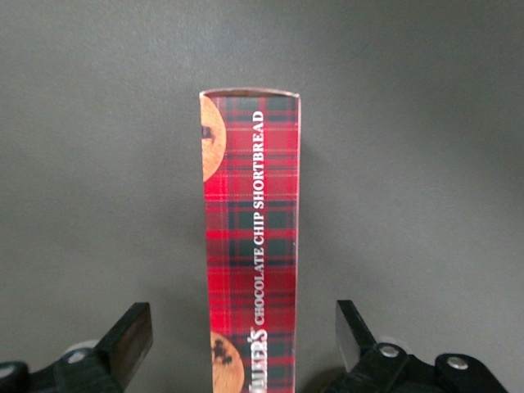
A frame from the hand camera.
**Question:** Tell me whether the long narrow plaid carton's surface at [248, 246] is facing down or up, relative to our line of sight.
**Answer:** down

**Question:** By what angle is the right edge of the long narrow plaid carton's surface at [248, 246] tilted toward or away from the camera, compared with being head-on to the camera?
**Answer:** away by 1 degree

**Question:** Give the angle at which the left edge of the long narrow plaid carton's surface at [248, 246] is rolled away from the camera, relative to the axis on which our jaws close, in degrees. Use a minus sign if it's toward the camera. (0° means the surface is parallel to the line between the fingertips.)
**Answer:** -3

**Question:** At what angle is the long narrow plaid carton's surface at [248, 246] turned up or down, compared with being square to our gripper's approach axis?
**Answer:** down by 3 degrees

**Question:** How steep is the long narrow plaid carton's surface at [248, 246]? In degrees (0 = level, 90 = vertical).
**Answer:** 2 degrees

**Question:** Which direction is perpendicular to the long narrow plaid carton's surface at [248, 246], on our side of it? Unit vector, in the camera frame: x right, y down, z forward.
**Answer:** [0.05, 0.20, -0.98]

